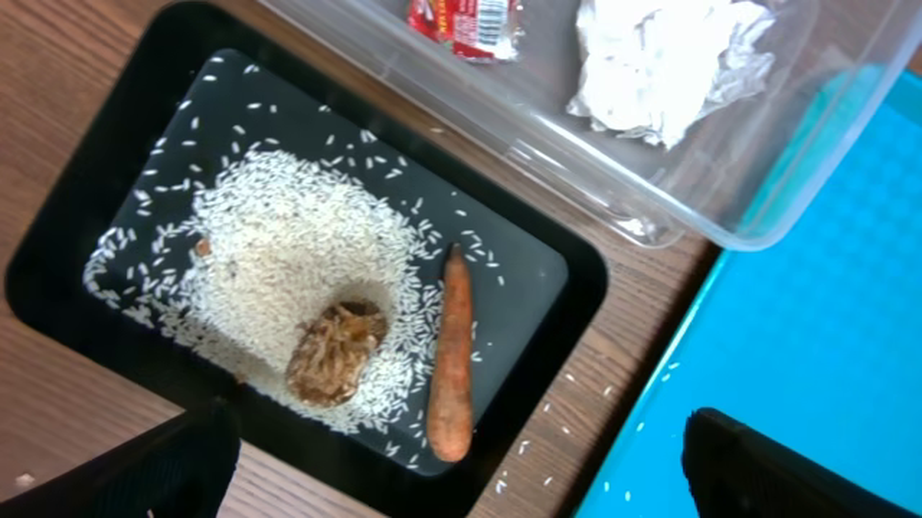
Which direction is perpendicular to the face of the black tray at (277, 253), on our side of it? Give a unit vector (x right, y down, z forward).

x=0.07, y=0.08, z=-0.99

